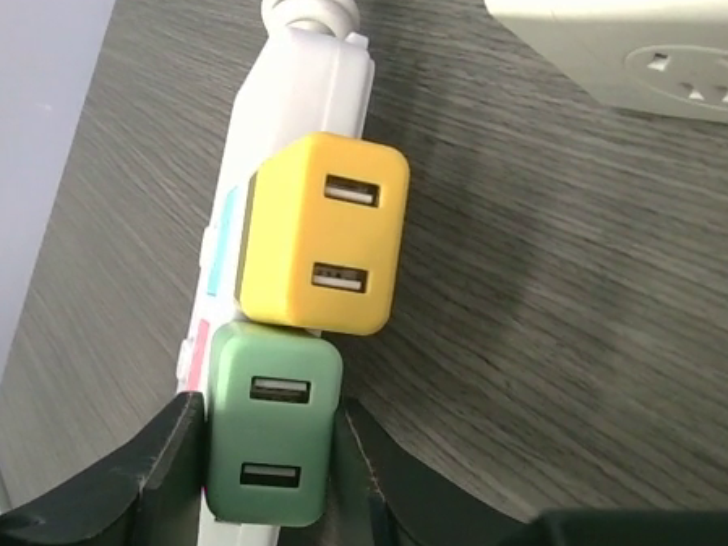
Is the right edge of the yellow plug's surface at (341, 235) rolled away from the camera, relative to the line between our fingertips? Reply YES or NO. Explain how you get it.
Normal (right, down, forward): (0.32, 0.01, -0.95)
Line between the fingertips: (0.99, 0.01, 0.13)
Result: YES
